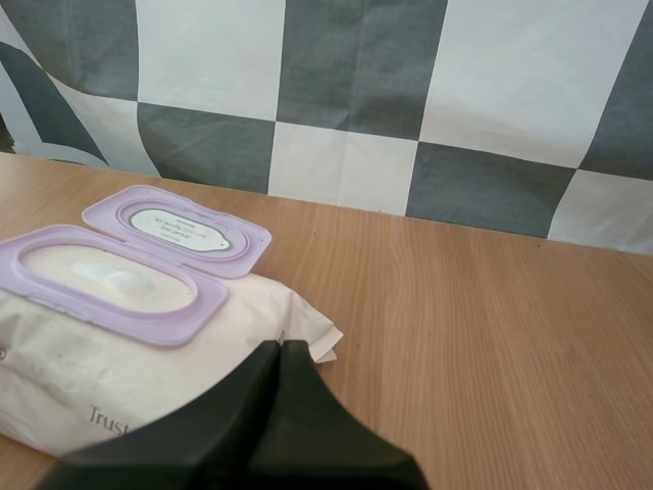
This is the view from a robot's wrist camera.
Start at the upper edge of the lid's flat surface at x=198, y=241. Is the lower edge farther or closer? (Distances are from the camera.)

Closer.

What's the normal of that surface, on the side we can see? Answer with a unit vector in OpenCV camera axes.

[0.26, -0.83, -0.50]

